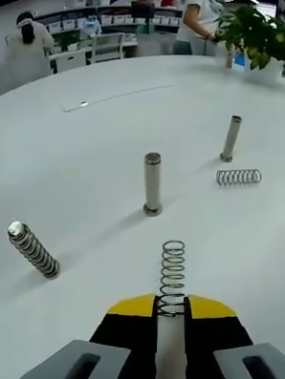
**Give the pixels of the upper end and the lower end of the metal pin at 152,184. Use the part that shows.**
152,153 and 153,216

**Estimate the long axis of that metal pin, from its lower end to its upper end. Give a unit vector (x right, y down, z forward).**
[-0.05, -0.71, -0.70]

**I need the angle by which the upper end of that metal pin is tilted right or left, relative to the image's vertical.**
1° left

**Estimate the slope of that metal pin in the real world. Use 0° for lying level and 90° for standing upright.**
90°

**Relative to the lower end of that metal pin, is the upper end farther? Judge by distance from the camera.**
no

